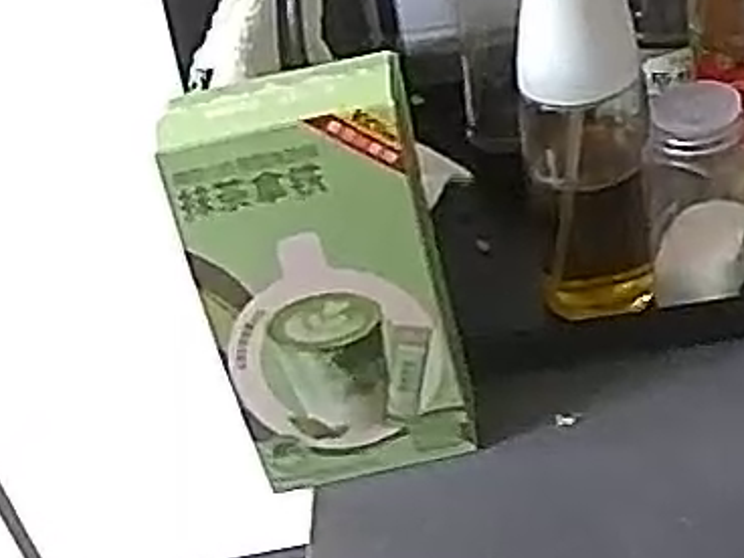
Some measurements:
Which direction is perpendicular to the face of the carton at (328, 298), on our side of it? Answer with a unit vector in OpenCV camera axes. x=-0.03, y=0.59, z=-0.81
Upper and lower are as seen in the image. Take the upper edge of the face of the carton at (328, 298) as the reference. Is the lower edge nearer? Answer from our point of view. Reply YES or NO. NO
